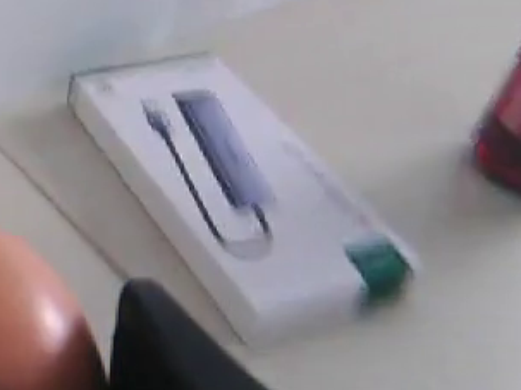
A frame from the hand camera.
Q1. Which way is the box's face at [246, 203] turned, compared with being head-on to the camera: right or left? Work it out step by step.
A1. Normal (right, down, forward): (0.30, -0.71, -0.64)
Result: right

